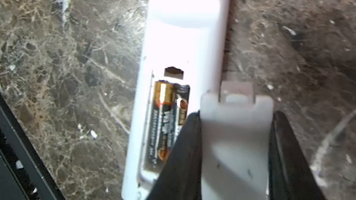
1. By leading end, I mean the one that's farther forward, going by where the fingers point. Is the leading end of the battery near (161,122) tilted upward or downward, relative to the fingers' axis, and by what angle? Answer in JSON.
{"direction": "up", "degrees": 61}
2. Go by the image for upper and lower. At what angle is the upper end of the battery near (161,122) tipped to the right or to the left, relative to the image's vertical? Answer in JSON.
{"direction": "right", "degrees": 4}
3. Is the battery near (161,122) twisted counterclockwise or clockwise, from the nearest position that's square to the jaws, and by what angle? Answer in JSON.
{"direction": "CW", "degrees": 5}
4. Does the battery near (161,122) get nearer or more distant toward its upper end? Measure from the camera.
nearer
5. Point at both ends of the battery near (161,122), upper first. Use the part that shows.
(164,81) and (157,169)
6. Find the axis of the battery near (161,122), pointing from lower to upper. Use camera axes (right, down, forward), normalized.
x=0.04, y=-0.93, z=-0.37
